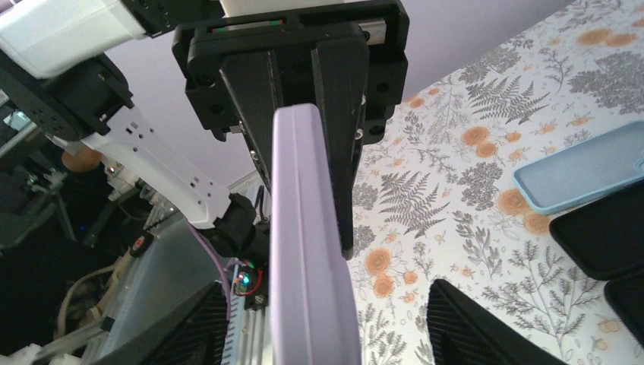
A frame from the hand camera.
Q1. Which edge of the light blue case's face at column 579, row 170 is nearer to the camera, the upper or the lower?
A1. The lower edge

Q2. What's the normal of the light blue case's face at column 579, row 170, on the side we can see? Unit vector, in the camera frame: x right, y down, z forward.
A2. x=-0.54, y=-0.62, z=-0.56

